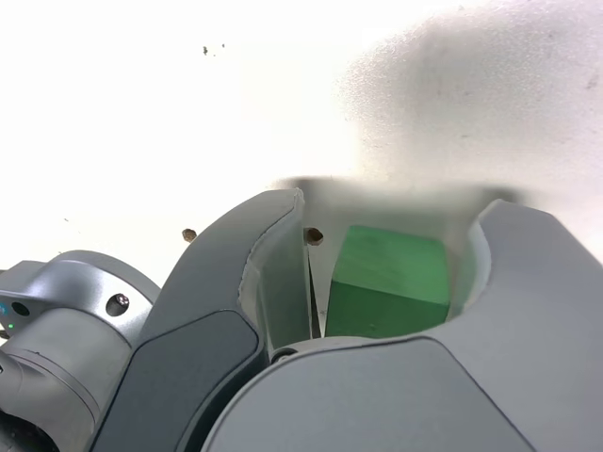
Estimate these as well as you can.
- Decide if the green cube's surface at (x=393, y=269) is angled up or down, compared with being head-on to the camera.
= up
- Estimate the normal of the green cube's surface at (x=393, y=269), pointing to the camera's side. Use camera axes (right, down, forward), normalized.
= x=0.07, y=-0.85, z=-0.52
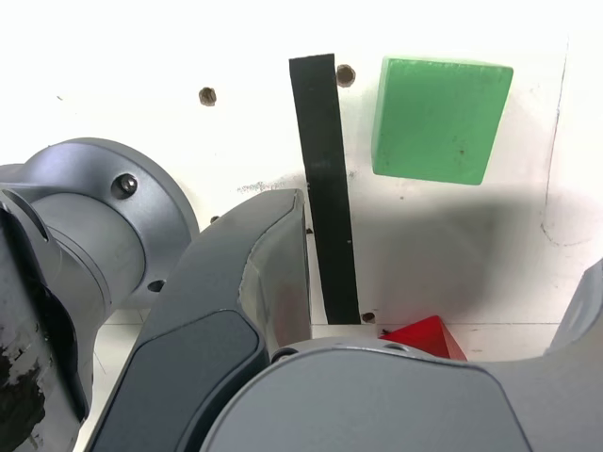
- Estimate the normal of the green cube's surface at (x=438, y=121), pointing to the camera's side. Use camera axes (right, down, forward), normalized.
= x=-0.14, y=0.45, z=-0.88
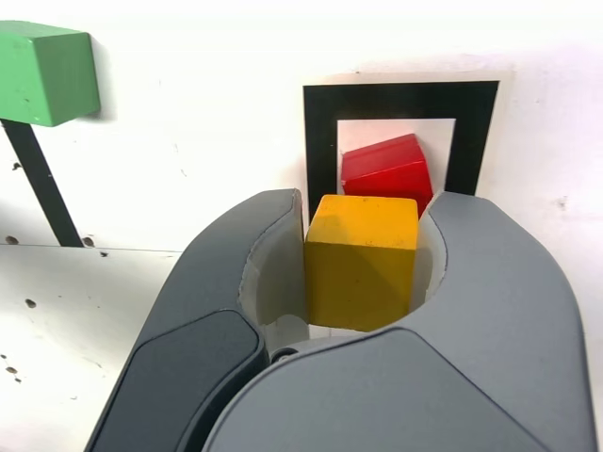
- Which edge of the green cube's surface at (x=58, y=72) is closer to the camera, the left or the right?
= left
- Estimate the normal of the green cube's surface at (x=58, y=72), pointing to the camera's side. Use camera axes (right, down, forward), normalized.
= x=0.99, y=0.16, z=-0.08
